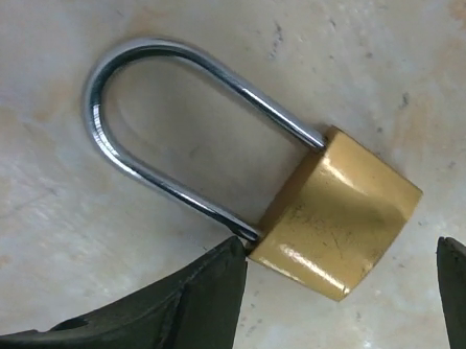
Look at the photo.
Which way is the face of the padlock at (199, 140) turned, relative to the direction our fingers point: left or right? Right.
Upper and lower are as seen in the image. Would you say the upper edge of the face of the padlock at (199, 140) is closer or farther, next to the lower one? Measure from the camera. Closer.
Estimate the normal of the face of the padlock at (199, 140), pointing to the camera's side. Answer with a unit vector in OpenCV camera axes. x=0.10, y=0.33, z=-0.94
